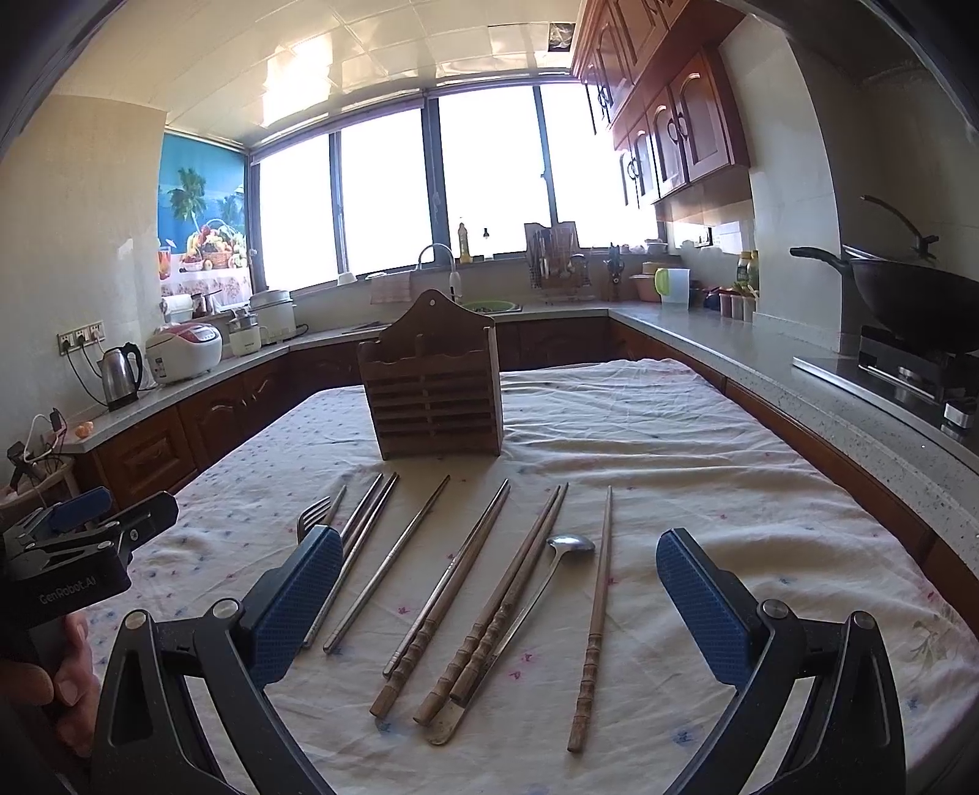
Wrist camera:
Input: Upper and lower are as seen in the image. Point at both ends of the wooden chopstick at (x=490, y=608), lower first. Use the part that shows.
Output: (x=418, y=723) and (x=556, y=487)
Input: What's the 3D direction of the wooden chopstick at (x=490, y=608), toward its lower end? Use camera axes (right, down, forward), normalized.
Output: [-0.40, 0.28, -0.87]
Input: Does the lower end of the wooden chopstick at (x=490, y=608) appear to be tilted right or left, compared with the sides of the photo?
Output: Left
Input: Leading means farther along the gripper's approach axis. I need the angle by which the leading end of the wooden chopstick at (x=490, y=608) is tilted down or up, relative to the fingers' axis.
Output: 6° up
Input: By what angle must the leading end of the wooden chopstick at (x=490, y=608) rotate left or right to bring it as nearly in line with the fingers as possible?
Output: Turn it 22° left
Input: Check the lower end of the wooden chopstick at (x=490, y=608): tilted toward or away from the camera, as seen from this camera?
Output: Toward the camera
